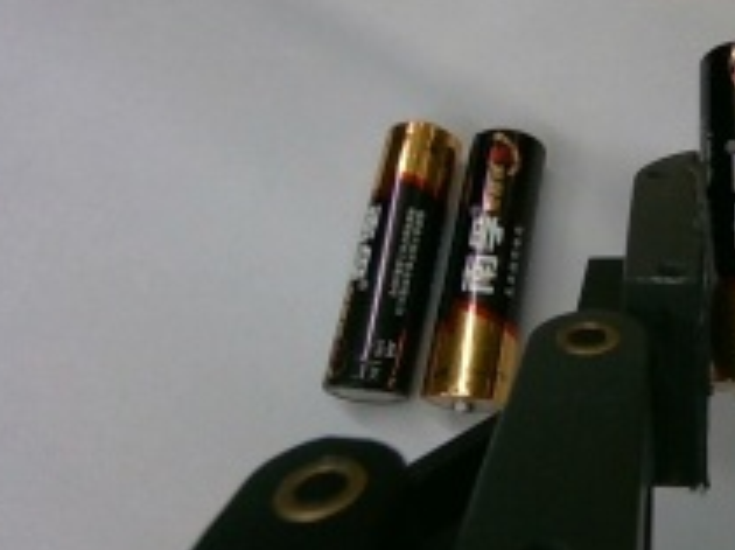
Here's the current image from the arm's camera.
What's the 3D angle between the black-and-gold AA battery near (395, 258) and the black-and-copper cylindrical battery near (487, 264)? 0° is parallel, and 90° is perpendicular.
2 deg

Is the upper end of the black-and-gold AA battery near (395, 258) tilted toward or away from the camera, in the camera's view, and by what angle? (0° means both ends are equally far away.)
Away by 16 deg

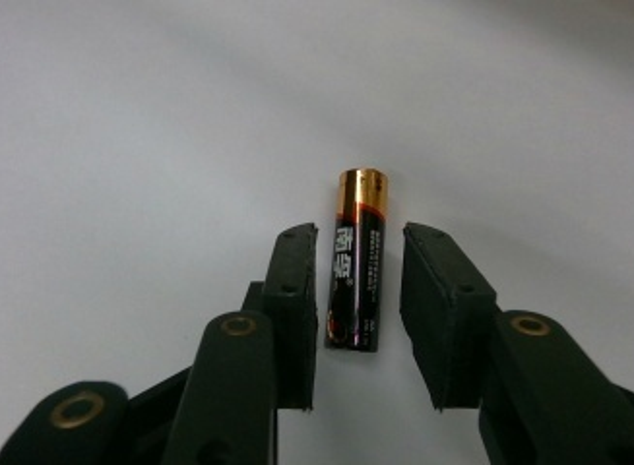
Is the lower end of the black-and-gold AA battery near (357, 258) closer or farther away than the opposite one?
Closer

